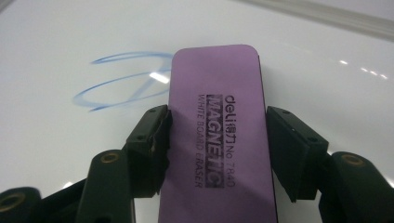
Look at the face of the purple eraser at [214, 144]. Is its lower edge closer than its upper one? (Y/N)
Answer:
Y
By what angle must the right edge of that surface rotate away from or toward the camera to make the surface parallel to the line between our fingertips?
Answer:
Turn it 7 degrees away from the camera.
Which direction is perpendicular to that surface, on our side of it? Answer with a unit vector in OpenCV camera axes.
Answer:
[-0.11, -0.32, -0.94]
